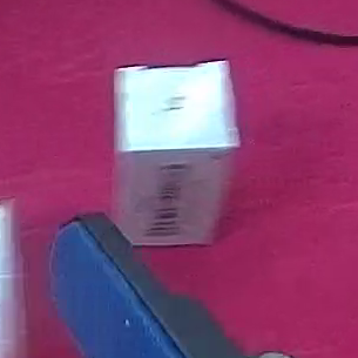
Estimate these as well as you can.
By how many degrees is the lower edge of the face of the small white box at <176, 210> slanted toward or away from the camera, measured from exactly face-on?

54° away

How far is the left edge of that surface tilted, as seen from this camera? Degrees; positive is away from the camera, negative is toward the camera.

-8

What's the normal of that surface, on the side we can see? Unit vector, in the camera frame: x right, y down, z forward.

[0.09, 0.78, -0.61]

